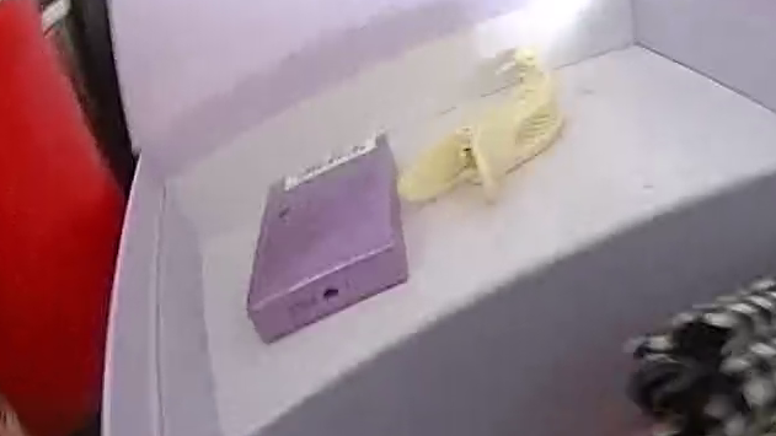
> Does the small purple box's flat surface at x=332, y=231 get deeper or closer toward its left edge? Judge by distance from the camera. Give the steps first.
Normal (right, down, forward): (-0.34, -0.81, -0.47)
Result: Deeper.
